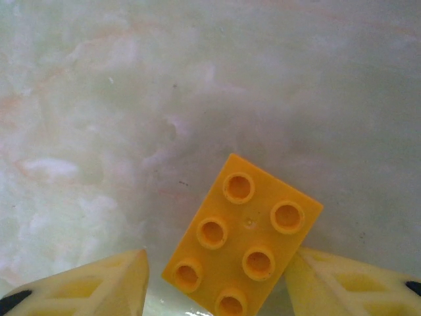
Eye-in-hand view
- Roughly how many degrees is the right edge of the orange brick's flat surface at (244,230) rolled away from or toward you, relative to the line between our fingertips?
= Toward by 13 degrees
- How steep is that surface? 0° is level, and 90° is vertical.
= 1 degree
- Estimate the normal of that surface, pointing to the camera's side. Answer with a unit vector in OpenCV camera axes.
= x=-0.24, y=-0.03, z=-0.97
